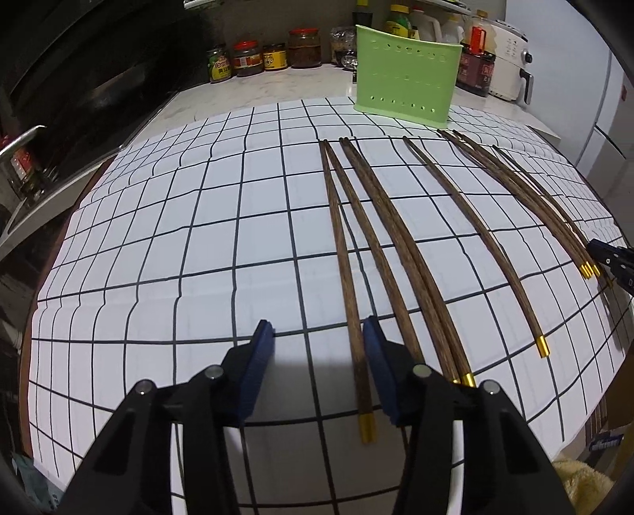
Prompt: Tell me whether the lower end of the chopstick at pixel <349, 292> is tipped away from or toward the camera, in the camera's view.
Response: Toward.

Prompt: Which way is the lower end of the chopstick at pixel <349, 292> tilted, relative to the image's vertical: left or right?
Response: Right.

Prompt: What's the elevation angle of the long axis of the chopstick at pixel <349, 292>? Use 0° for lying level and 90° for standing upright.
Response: 0 degrees.

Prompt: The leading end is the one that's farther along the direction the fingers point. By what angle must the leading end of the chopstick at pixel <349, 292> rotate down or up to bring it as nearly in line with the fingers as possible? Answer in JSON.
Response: {"turn": "down", "degrees": 41}

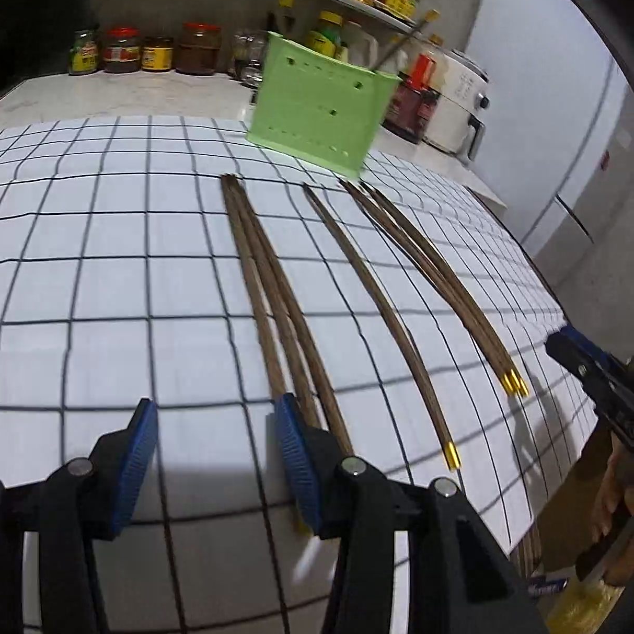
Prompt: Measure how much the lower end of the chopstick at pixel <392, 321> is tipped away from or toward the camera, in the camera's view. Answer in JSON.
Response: {"direction": "toward", "degrees": 28}

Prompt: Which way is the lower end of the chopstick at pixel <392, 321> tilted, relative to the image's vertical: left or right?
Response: Right.

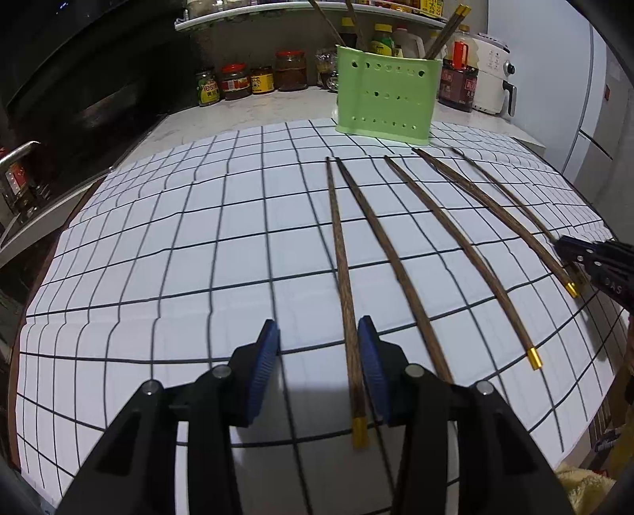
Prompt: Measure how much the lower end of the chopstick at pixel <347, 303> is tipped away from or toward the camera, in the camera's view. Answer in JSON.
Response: {"direction": "toward", "degrees": 45}

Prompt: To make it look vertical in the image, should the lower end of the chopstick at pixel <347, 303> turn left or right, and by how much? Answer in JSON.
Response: {"turn": "left", "degrees": 7}

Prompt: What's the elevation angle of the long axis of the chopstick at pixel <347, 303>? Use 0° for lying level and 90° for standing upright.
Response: 0 degrees.

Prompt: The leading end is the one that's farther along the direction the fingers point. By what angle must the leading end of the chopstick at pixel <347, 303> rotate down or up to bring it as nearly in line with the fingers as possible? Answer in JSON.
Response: {"turn": "down", "degrees": 35}

